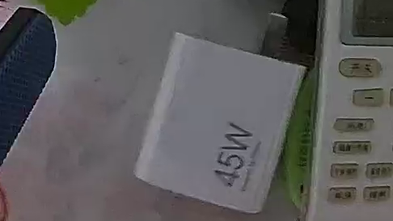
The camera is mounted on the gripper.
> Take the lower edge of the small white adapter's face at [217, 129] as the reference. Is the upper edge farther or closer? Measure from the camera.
Closer.
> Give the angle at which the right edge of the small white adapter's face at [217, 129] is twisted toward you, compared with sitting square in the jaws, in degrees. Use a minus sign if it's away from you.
1
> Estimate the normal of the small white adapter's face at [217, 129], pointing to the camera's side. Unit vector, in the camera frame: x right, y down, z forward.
[-0.12, 0.13, -0.98]
